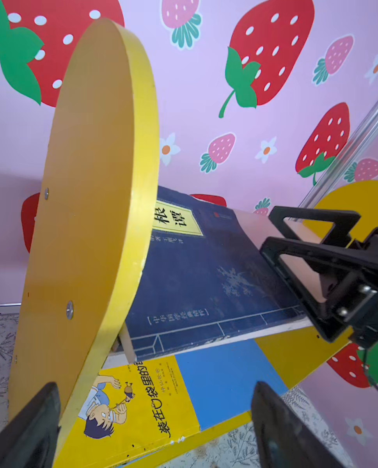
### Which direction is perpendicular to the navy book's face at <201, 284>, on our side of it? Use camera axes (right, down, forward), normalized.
(0.56, -0.66, -0.51)

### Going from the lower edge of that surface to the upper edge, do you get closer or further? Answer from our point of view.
Further.

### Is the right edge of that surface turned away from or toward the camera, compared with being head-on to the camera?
Away from the camera.

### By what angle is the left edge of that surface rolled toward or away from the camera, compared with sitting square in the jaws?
29° toward the camera.

